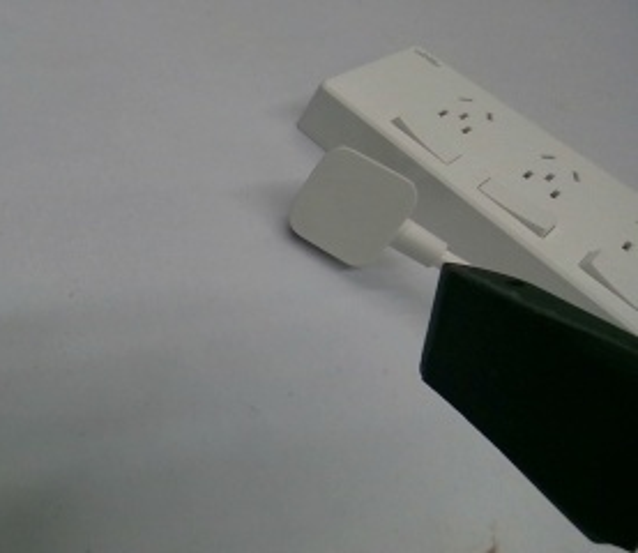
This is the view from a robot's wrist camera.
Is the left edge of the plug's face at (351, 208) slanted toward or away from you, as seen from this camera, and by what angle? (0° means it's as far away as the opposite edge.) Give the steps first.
Normal (right, down, forward): (-0.12, 0.30, -0.95)
Result: 4° away
